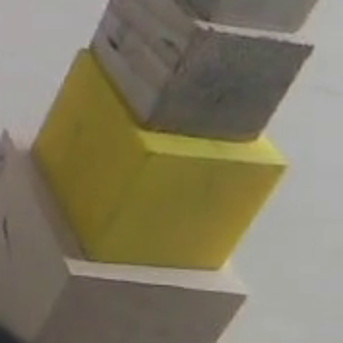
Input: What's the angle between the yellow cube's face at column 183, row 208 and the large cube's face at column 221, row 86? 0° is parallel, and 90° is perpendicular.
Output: 2 degrees
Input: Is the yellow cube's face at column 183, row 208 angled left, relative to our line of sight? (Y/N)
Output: N
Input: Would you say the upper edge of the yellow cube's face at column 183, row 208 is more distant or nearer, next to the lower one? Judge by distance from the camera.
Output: nearer
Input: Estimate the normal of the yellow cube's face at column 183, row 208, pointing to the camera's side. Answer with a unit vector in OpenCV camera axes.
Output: x=0.39, y=0.69, z=-0.61
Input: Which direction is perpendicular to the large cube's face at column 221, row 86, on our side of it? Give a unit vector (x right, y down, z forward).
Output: x=0.37, y=0.68, z=-0.64
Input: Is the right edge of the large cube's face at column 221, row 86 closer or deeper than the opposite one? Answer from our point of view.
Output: deeper
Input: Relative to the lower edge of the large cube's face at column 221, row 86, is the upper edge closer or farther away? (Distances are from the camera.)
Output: closer
